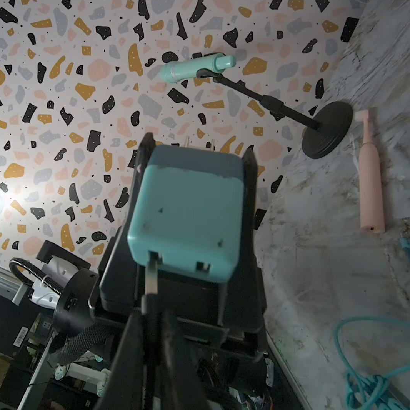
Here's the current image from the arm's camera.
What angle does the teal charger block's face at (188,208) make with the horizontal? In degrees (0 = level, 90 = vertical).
71°.
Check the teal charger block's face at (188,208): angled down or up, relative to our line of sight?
Up.
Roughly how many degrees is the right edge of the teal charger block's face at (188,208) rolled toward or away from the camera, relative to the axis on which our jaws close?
Toward by 4°.
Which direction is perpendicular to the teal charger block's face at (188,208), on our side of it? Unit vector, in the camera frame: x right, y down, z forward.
x=0.09, y=-0.46, z=-0.88
